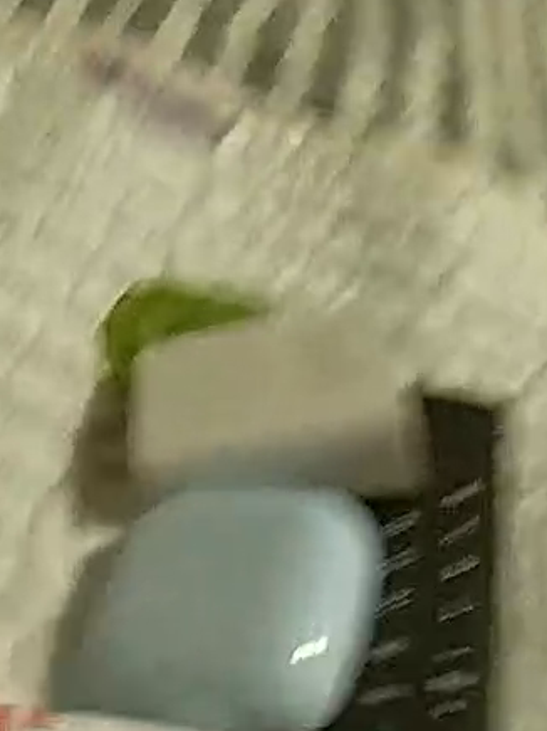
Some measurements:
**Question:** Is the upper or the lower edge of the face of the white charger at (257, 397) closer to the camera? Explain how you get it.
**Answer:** Normal (right, down, forward): (-0.23, -0.70, -0.67)
Result: the lower edge

